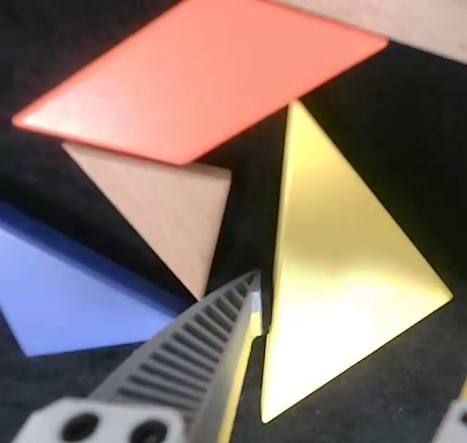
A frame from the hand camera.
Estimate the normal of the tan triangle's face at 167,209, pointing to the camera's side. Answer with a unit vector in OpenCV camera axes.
(-0.04, 0.44, -0.90)
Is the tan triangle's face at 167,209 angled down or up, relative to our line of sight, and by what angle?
Down by 25°
